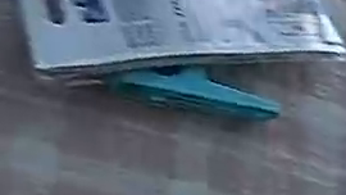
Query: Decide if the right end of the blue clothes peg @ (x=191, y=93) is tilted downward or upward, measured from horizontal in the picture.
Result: down
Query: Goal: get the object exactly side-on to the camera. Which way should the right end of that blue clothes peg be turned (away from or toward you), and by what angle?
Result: turn it toward me by 25 deg
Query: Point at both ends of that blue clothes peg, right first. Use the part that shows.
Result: (x=279, y=110) and (x=103, y=75)
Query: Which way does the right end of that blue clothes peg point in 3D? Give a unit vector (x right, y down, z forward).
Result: (0.90, 0.18, 0.39)
